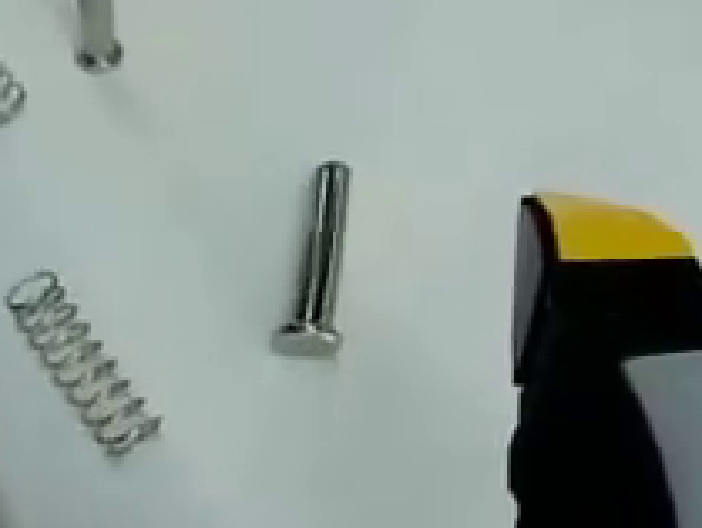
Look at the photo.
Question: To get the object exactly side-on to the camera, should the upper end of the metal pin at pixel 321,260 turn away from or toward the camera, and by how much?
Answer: turn it 34 degrees toward the camera

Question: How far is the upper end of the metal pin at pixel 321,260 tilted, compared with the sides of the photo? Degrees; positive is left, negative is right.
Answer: -7

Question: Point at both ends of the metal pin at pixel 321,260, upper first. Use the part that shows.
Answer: 332,162 and 308,357

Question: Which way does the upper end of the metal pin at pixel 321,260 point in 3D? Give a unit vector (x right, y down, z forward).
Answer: (0.05, -0.83, 0.55)

